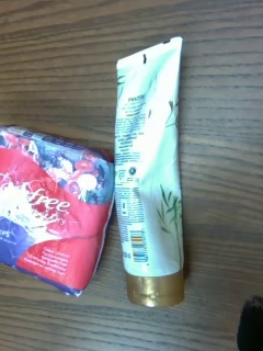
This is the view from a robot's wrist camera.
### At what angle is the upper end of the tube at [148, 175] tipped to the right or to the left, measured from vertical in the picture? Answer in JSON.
{"direction": "left", "degrees": 2}

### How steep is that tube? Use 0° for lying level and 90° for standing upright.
3 deg

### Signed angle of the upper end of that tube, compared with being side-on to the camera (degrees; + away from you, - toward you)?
3

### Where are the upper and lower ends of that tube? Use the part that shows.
[142, 42] and [153, 306]

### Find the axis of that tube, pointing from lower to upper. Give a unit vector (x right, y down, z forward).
[-0.04, -1.00, 0.04]

